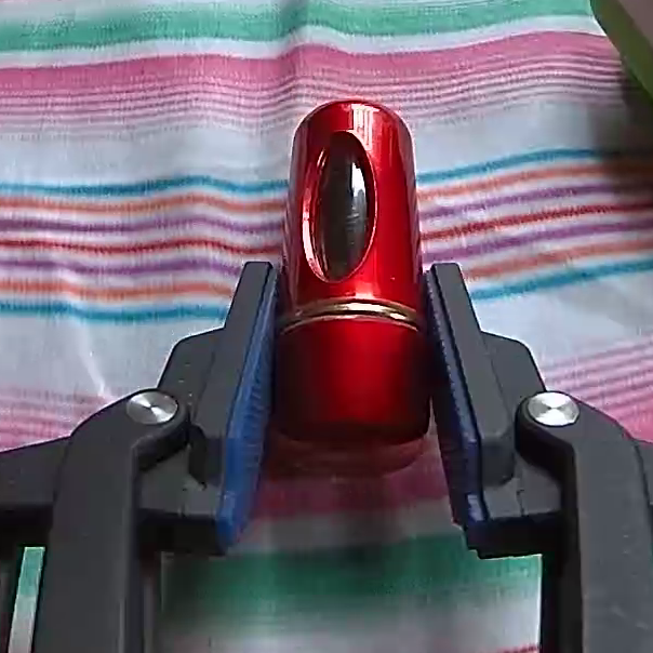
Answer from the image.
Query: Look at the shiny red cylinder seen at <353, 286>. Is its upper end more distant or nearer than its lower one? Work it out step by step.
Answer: Ends: upper <352, 101>; lower <355, 470>
Axis, lower to upper (right, down, forward): (0.01, -0.94, 0.34)
Result: more distant
